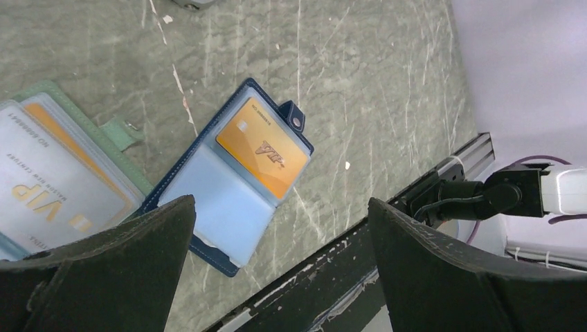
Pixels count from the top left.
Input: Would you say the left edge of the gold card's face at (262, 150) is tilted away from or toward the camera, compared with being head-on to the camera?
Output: Toward.
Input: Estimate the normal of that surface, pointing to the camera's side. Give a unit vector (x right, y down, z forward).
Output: [0.59, -0.01, -0.81]
